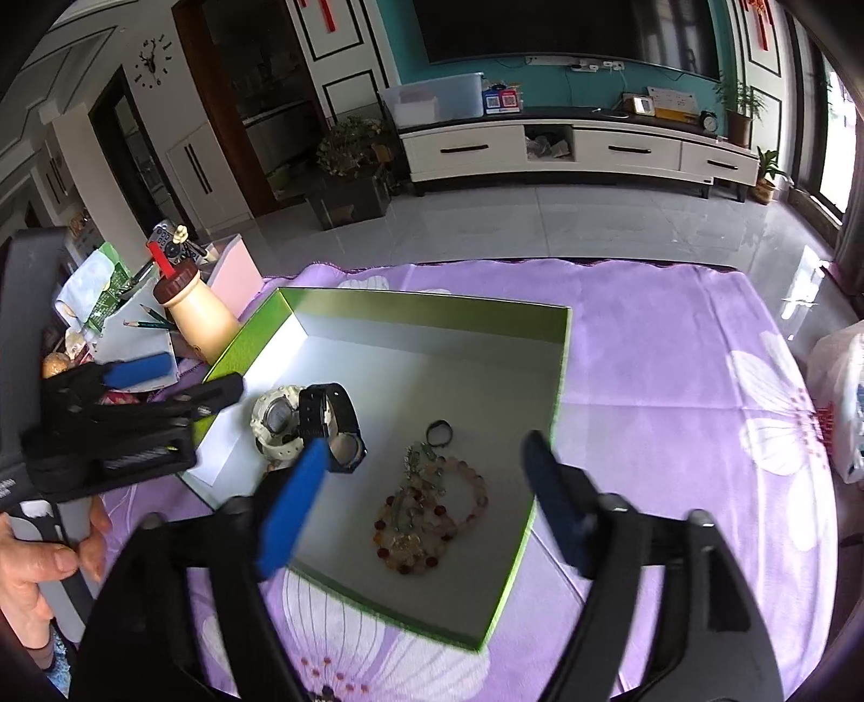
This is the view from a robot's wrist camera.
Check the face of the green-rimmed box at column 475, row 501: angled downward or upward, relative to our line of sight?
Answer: up
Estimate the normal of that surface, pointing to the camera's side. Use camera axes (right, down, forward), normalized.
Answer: (-0.21, -0.65, -0.72)
